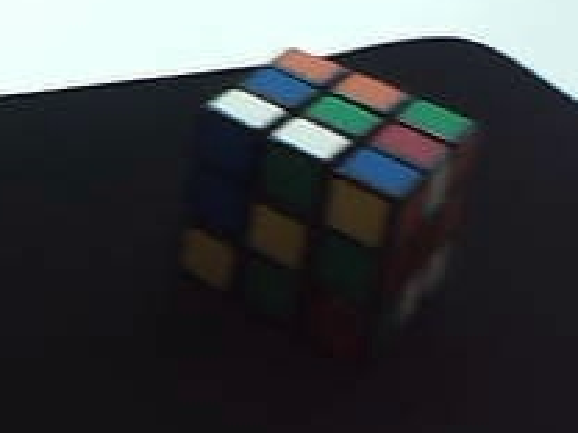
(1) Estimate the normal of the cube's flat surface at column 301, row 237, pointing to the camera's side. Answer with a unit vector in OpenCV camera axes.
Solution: x=-0.42, y=0.43, z=-0.80
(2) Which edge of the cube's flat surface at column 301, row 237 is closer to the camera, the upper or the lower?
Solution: Upper
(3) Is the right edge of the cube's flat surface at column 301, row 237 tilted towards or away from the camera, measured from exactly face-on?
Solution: Towards
